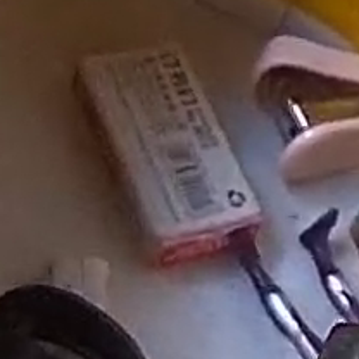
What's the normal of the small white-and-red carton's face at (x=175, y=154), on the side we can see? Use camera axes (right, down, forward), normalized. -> (0.27, -0.53, -0.80)
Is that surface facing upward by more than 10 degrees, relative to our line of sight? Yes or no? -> yes
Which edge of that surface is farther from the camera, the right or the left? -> right
